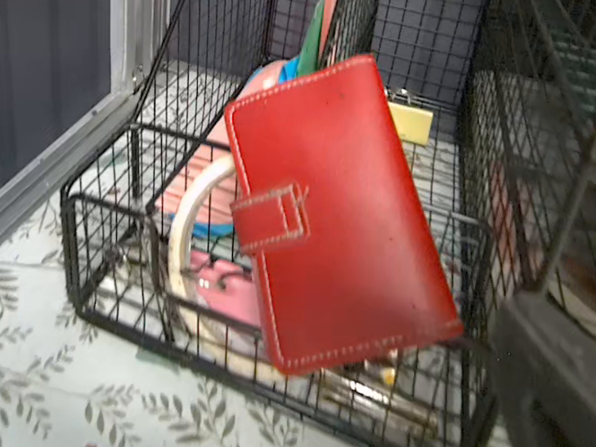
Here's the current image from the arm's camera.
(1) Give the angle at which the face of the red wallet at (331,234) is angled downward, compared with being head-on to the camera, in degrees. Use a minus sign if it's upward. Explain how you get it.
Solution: Normal (right, down, forward): [-0.30, -0.05, -0.95]
Result: -2
